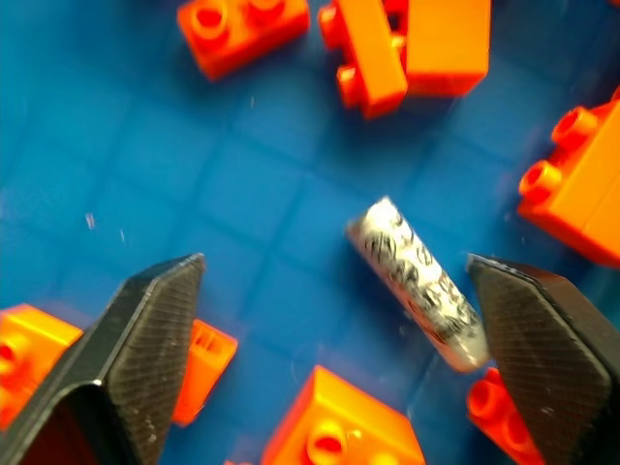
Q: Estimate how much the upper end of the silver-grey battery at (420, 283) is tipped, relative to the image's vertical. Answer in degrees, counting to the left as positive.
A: 36
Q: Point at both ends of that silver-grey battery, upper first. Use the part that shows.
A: (366, 209) and (480, 366)
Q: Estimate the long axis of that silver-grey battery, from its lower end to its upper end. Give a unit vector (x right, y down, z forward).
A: x=-0.59, y=-0.81, z=0.00
